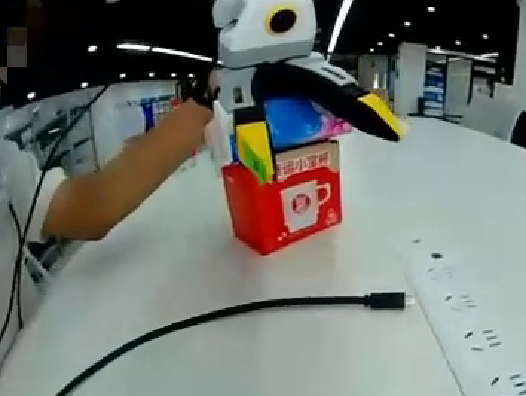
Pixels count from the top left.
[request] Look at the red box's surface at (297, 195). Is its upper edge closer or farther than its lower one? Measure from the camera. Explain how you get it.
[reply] Normal (right, down, forward): [0.43, 0.19, -0.88]
Result: Closer.
